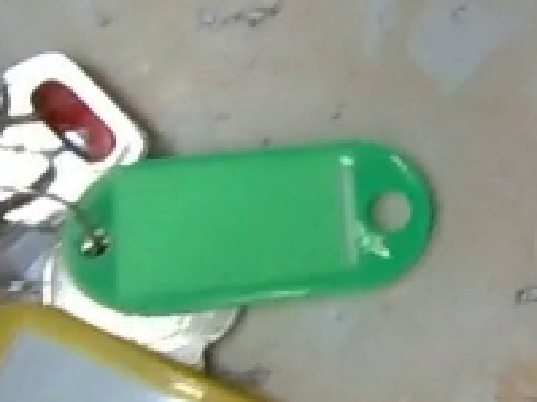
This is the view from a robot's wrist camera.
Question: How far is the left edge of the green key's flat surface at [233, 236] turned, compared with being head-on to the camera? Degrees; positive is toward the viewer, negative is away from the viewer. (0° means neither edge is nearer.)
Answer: -15

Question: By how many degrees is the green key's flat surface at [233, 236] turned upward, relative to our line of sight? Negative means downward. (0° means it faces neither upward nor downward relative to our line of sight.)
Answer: 7

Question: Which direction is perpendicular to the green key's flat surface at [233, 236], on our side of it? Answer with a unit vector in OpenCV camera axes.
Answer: x=-0.23, y=-0.14, z=-0.96

